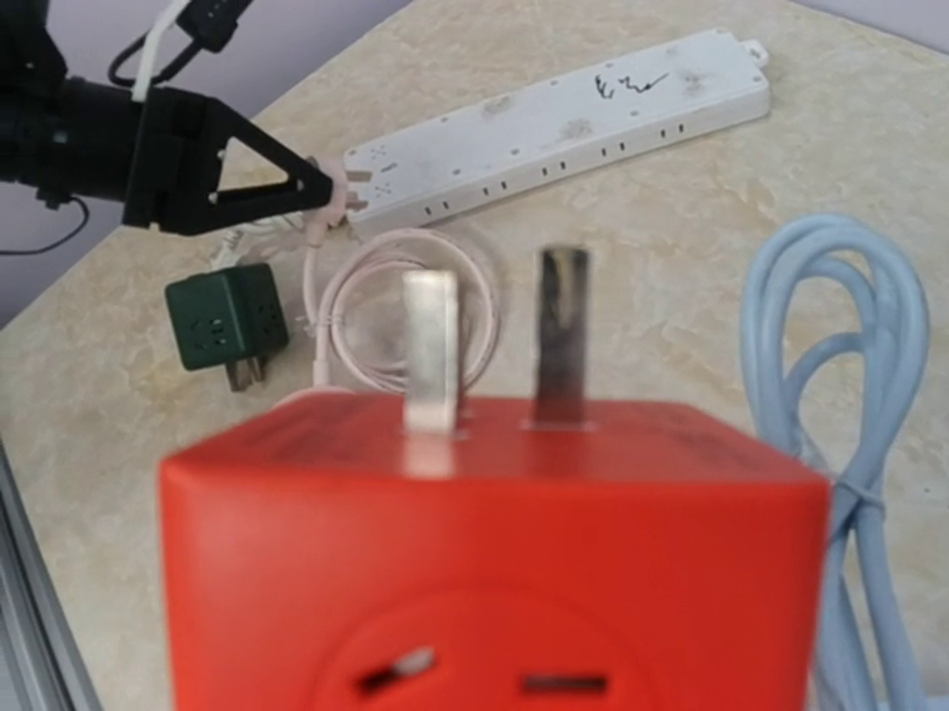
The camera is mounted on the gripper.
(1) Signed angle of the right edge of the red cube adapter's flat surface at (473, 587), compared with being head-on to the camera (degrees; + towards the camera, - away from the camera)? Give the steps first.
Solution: Normal (right, down, forward): x=-0.04, y=0.02, z=-1.00
Result: 3
